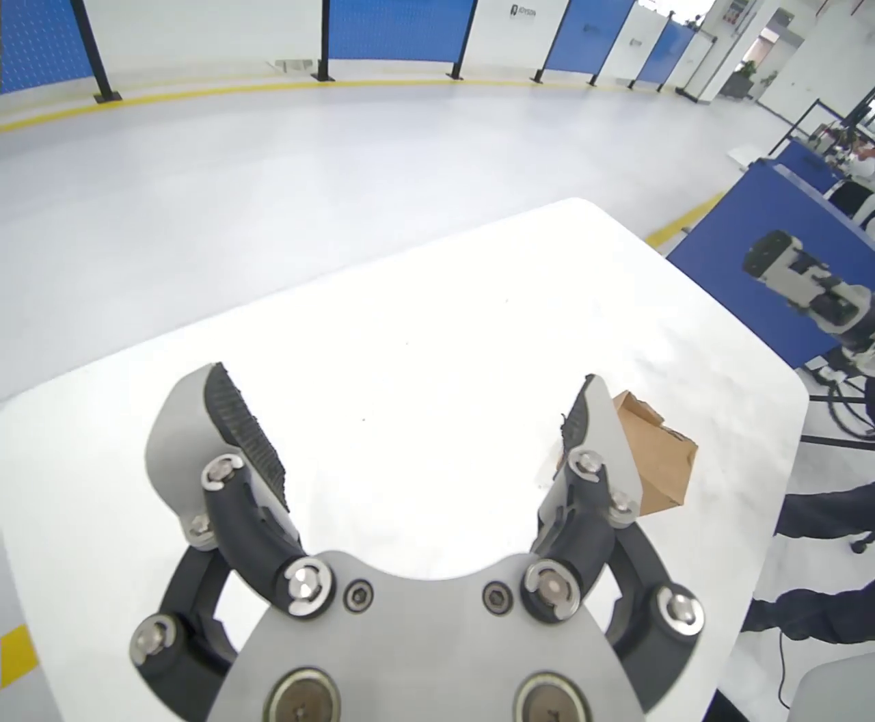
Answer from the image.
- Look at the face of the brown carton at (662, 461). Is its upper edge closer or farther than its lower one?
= Farther.
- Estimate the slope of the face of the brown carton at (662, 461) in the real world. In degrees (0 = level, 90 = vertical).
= 9 deg.
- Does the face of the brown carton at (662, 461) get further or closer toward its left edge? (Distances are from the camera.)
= Closer.
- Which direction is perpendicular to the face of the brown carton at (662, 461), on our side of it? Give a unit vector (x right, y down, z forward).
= x=0.25, y=-0.41, z=-0.88
